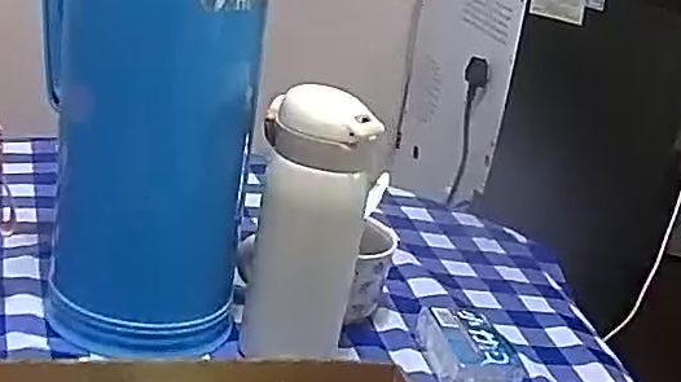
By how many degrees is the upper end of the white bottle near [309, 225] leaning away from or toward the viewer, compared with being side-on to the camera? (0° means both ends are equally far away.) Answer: Toward by 23 deg.
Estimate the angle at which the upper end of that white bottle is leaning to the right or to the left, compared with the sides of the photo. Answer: Right by 9 deg.
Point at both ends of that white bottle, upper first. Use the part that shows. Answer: [330, 87] and [285, 364]
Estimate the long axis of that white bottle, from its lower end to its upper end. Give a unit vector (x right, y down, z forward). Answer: (0.18, -0.92, -0.34)
